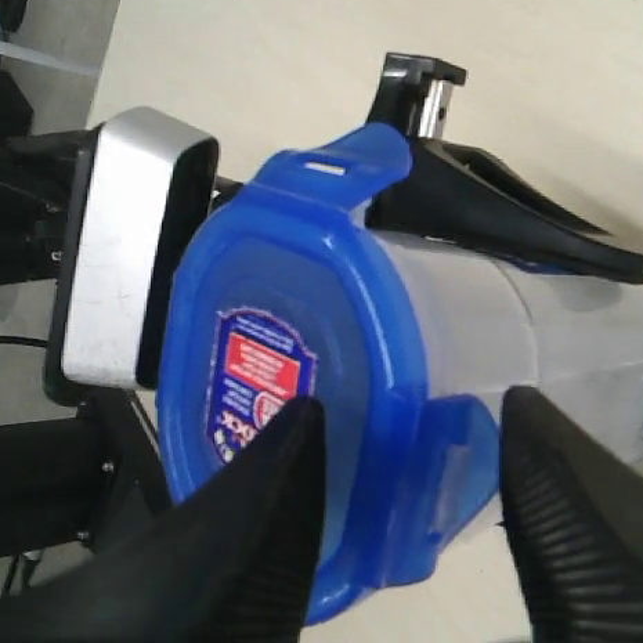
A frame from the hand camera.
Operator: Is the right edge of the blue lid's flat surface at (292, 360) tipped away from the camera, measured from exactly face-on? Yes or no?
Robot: no
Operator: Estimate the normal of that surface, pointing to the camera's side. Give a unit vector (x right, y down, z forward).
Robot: (-0.79, 0.05, -0.61)
